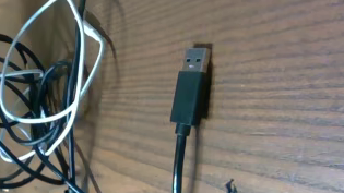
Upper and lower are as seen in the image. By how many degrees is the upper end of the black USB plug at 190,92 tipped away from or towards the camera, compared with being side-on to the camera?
away from the camera by 6°
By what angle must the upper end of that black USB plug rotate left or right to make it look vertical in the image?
turn it left by 9°
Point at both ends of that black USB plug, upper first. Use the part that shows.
197,47 and 183,135
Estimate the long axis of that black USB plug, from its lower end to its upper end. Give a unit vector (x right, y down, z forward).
x=0.14, y=-0.99, z=0.08
